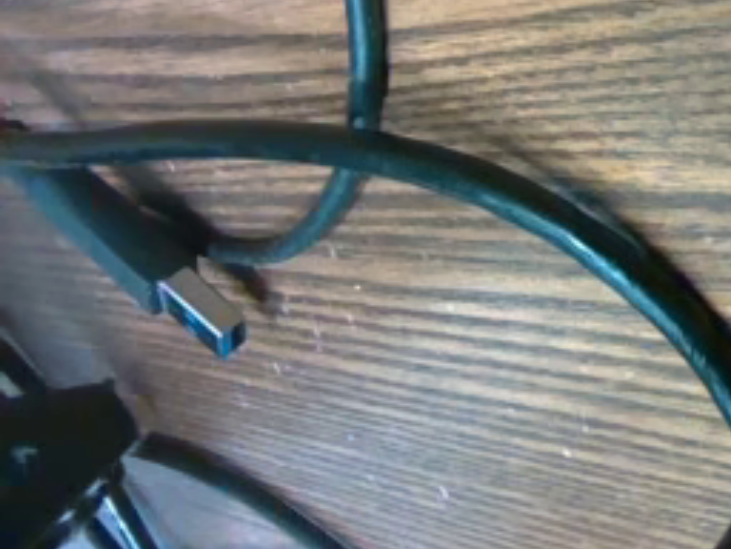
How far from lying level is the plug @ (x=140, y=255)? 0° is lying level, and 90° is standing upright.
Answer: 0 deg
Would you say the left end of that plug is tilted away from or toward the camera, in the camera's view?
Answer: away
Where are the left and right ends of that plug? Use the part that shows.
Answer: (x=29, y=158) and (x=241, y=344)
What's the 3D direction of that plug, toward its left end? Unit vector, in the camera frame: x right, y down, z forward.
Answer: [-0.68, -0.68, 0.27]
